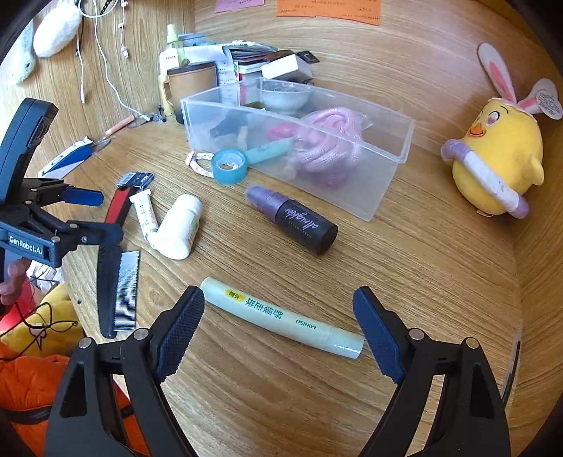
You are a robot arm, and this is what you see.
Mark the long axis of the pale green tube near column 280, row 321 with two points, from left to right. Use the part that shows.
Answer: column 201, row 283 and column 361, row 349
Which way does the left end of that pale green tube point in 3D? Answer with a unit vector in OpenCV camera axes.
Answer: (-0.92, -0.32, 0.23)
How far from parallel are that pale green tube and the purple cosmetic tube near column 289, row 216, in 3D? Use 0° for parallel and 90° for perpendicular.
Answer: 24°
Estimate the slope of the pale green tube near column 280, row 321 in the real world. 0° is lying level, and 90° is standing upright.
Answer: 0°
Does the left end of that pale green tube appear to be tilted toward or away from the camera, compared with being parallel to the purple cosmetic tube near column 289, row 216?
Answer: toward the camera
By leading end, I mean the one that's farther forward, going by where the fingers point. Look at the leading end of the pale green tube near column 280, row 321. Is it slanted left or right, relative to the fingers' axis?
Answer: left
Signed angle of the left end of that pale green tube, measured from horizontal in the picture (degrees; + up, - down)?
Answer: 22
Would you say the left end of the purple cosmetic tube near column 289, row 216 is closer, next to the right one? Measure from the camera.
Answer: no
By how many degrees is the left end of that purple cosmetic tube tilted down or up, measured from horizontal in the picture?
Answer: 34° up
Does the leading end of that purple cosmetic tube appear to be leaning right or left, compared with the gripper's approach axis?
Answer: left
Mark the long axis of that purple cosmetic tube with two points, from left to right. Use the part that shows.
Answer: column 247, row 187 and column 331, row 245
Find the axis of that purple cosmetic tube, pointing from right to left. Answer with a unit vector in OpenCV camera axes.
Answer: (-0.69, -0.51, 0.52)
